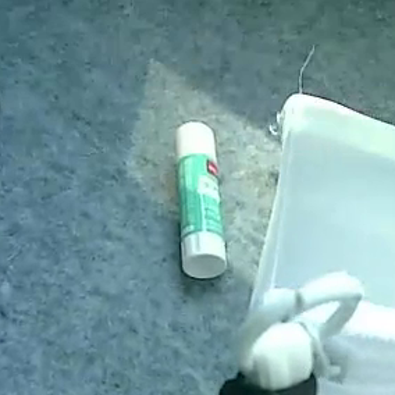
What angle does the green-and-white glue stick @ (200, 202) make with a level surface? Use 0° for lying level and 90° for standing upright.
1°.
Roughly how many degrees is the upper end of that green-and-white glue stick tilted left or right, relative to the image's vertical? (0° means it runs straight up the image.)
3° left.
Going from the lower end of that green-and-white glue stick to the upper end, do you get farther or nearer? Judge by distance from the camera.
Farther.
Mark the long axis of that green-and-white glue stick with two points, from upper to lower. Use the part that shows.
(195, 121) and (204, 279)
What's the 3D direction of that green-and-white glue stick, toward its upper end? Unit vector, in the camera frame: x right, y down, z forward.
[-0.03, -0.77, 0.64]
